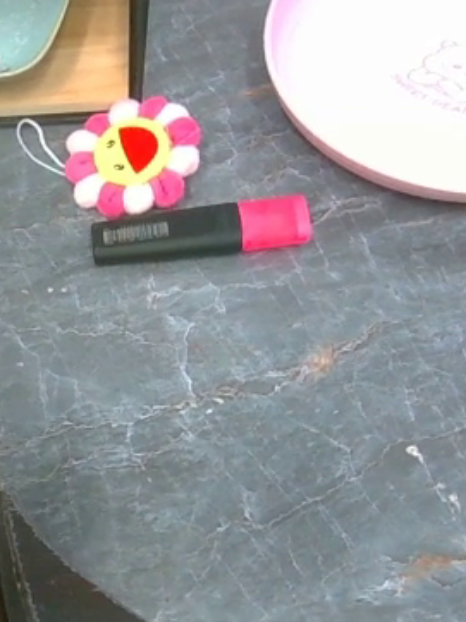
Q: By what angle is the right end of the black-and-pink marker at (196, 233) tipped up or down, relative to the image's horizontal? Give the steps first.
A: Ends: right (312, 219); left (91, 245)
Result: up by 7 deg
